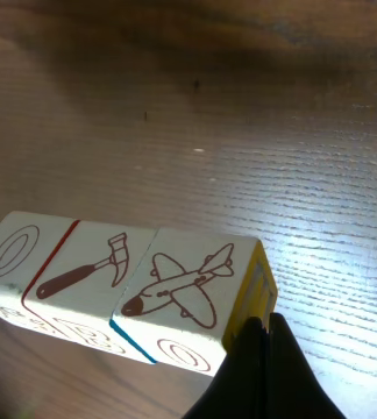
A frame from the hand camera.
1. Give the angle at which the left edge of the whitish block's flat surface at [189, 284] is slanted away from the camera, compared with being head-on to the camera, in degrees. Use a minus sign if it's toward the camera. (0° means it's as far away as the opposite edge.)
20
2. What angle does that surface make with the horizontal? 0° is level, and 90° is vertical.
60°
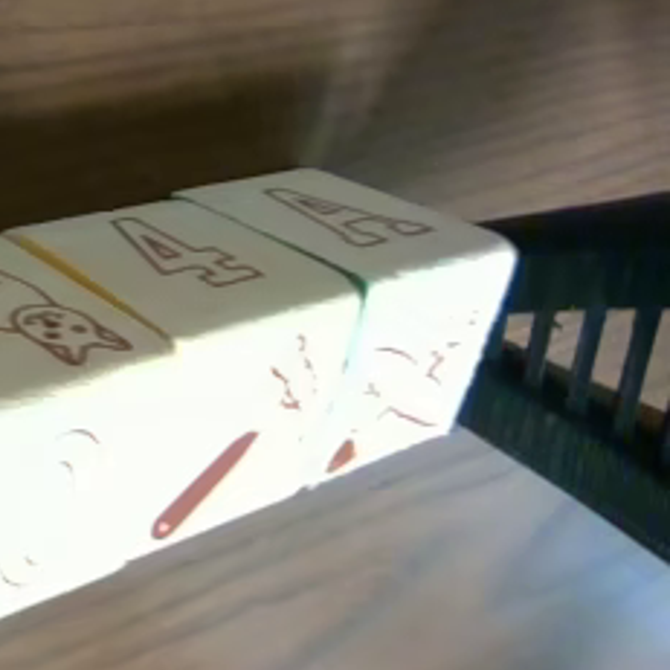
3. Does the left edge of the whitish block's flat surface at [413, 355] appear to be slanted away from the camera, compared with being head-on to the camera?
no
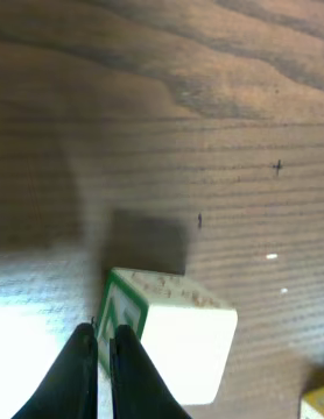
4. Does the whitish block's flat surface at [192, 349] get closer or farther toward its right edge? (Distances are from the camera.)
farther
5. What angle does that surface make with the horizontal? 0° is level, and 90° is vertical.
2°
